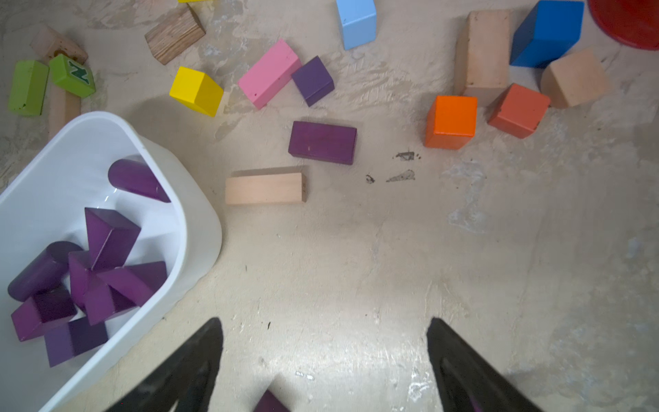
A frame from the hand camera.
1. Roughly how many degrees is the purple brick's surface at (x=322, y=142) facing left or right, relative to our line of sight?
left by 11°
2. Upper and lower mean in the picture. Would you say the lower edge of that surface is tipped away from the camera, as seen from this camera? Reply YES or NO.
NO
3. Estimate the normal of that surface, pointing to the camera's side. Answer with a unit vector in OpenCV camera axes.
(-0.16, -0.08, -0.98)
